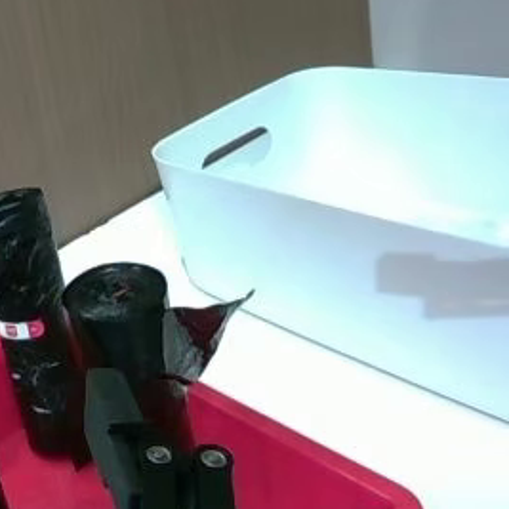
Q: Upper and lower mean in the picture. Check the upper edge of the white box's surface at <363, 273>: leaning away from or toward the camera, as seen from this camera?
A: Toward
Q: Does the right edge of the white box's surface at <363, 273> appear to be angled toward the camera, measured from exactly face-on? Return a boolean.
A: True
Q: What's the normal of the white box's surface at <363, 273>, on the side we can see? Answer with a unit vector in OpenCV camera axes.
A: [-0.63, 0.51, -0.59]
